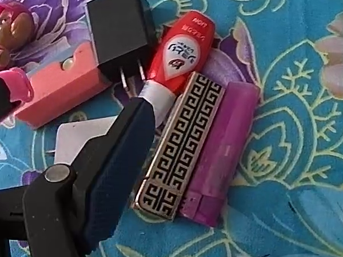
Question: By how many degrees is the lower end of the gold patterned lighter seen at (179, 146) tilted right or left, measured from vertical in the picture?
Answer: 22° left

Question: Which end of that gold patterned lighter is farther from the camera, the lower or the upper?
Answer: upper

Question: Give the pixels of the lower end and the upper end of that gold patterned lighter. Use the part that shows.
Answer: (151, 215) and (208, 77)

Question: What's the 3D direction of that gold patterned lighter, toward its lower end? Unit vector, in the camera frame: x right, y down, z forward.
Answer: x=-0.39, y=0.89, z=-0.25

